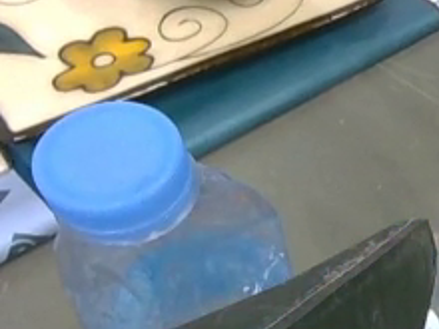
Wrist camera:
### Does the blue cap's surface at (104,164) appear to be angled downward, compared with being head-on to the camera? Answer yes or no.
no

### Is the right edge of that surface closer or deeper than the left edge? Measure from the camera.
closer

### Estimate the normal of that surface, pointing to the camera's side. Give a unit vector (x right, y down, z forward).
x=-0.14, y=-0.47, z=-0.87

